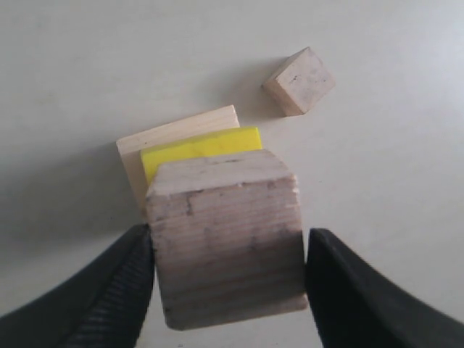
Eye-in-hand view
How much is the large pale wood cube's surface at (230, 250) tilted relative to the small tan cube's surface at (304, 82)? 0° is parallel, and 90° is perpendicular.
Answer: 12 degrees
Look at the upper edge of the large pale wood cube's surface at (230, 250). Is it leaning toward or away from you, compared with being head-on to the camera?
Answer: toward me
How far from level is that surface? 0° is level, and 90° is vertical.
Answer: 13 degrees
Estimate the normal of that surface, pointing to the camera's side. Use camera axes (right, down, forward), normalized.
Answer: x=0.03, y=0.18, z=-0.98
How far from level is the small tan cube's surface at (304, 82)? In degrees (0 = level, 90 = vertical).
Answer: 3 degrees
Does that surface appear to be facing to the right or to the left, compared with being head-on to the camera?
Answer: to the right
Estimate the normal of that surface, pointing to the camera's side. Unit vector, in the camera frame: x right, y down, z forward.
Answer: x=0.22, y=0.07, z=-0.97
